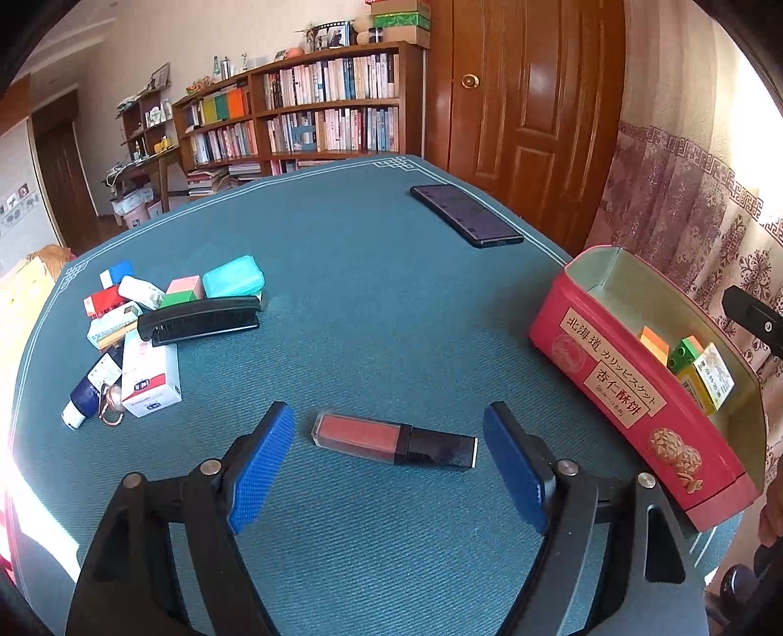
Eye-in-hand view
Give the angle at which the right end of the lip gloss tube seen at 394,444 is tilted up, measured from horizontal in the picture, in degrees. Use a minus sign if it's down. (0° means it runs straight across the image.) -10
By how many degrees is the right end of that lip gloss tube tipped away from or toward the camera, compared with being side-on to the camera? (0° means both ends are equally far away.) 5° toward the camera
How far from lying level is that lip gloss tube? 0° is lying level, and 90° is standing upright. 2°
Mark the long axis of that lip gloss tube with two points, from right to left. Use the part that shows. 476,455 and 313,426
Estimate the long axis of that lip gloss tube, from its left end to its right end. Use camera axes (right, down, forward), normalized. [0.98, 0.13, -0.15]
